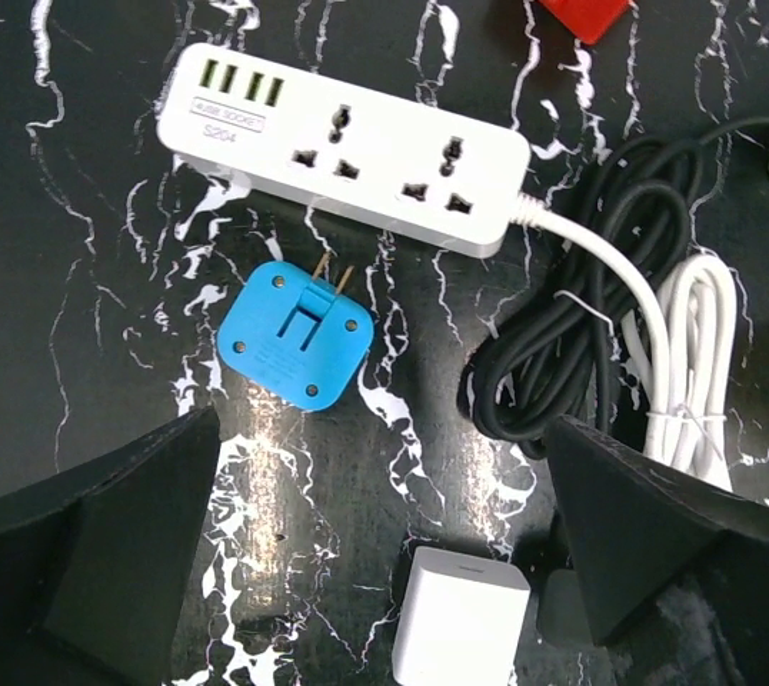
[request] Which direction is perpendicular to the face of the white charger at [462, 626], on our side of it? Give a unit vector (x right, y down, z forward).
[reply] x=-0.01, y=0.00, z=-1.00
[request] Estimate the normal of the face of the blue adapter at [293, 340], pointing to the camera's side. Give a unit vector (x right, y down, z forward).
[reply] x=0.02, y=0.02, z=-1.00
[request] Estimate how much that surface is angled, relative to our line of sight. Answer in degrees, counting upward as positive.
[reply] -1
